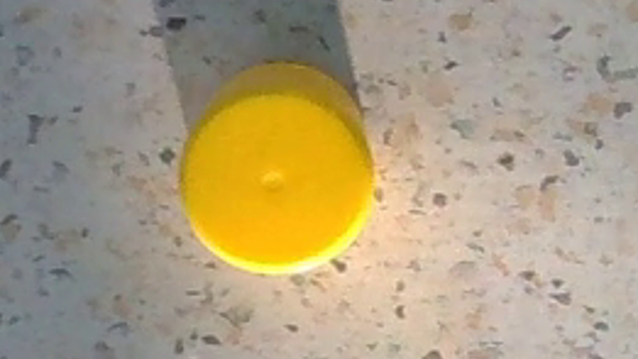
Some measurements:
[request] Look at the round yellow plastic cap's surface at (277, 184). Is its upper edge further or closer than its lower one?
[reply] Closer.
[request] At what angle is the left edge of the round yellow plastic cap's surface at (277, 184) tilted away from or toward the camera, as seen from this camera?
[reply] Away from the camera by 3 deg.
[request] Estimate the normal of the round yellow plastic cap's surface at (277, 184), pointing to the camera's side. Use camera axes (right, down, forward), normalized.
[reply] x=-0.01, y=0.19, z=-0.98
